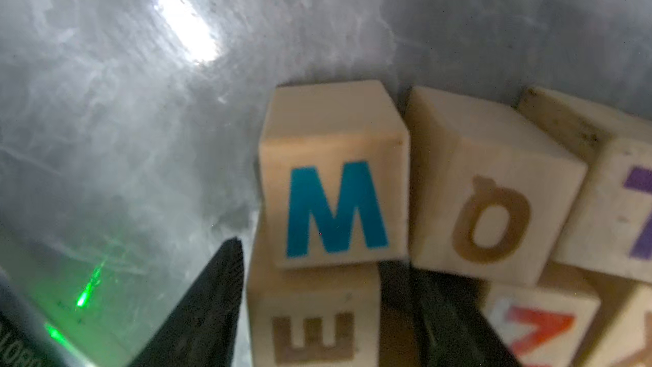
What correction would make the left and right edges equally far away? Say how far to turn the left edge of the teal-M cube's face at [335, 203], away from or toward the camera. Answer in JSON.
{"turn": "away", "degrees": 3}

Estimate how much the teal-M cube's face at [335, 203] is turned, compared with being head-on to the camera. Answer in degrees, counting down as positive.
36

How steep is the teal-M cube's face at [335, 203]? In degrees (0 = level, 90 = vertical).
1 degree

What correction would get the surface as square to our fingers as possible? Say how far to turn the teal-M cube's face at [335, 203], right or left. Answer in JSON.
{"turn": "left", "degrees": 2}

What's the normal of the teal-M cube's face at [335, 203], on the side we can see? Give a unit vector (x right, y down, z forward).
(0.02, 0.55, -0.84)

